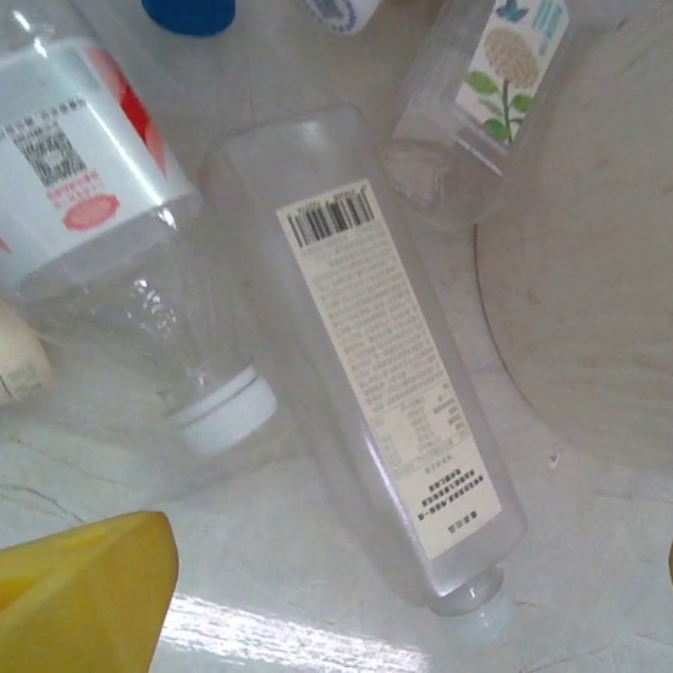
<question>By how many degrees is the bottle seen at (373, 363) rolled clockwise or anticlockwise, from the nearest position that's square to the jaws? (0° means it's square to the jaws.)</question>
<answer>Anticlockwise by 20°</answer>
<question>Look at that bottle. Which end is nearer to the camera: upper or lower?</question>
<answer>Upper</answer>
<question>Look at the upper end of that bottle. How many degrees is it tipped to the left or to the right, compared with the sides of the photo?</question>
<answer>Left by 21°</answer>
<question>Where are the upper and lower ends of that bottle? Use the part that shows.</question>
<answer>(279, 120) and (470, 612)</answer>
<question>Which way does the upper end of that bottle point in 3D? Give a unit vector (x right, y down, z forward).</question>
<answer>[-0.36, -0.92, -0.12]</answer>
